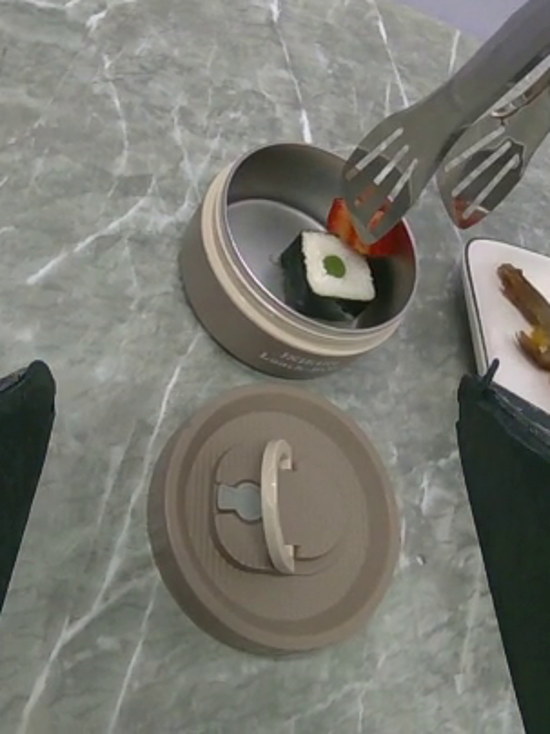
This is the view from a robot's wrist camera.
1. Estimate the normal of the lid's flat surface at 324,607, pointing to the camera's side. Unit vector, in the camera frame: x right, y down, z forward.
[0.46, -0.37, -0.81]
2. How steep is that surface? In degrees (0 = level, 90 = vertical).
1°
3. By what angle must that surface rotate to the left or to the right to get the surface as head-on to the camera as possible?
Turn it 31° left
